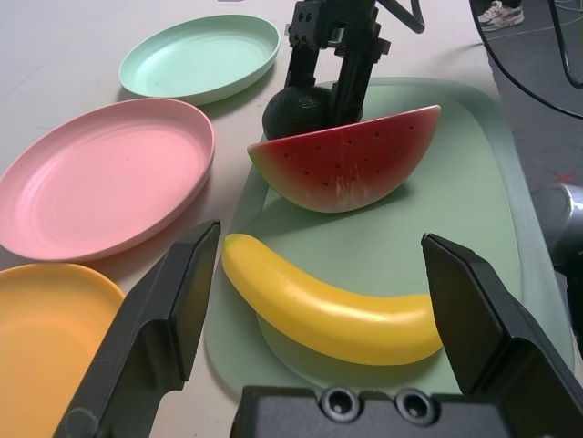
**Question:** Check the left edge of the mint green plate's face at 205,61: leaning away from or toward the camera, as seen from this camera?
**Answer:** Away.

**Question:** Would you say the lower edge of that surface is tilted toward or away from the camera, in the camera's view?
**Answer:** Toward.

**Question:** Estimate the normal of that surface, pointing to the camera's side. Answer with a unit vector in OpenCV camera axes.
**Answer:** x=-0.16, y=-0.60, z=-0.78

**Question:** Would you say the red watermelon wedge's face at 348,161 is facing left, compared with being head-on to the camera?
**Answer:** No.

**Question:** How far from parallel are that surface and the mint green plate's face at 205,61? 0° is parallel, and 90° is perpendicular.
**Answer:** 75°.

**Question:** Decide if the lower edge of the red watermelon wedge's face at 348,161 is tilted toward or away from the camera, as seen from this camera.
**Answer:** Away.

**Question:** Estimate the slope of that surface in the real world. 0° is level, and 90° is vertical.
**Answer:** 77°.

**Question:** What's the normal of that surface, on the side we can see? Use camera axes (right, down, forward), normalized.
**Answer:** x=0.10, y=0.58, z=-0.81

